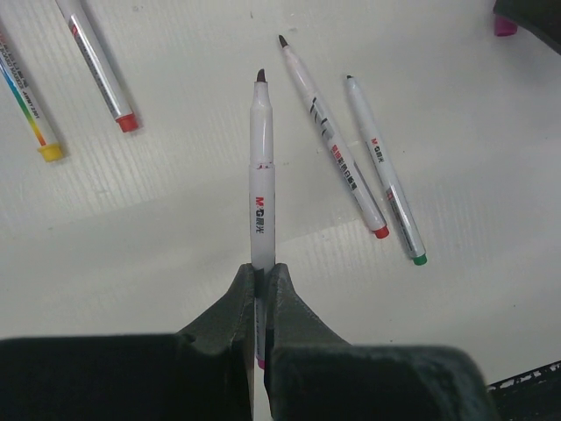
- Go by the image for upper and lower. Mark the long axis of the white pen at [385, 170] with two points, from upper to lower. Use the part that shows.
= [348, 75] and [422, 264]
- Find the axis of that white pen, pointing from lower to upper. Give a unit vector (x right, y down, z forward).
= x=-0.43, y=-0.87, z=-0.24
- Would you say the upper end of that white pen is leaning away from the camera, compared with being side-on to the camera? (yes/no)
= No.
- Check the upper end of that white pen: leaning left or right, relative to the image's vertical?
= Left.
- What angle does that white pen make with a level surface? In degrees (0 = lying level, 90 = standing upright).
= 1°.
